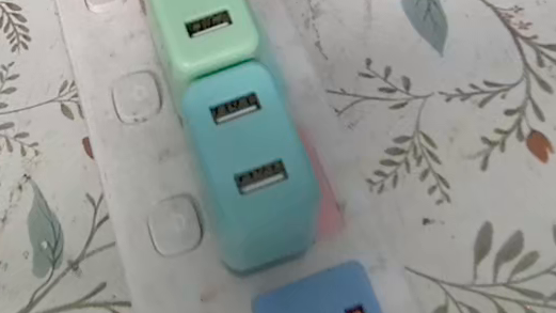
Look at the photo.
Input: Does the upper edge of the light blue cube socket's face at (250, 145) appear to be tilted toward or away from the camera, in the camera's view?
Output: away
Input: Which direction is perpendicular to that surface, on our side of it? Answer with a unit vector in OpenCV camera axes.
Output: x=0.04, y=-0.34, z=-0.94
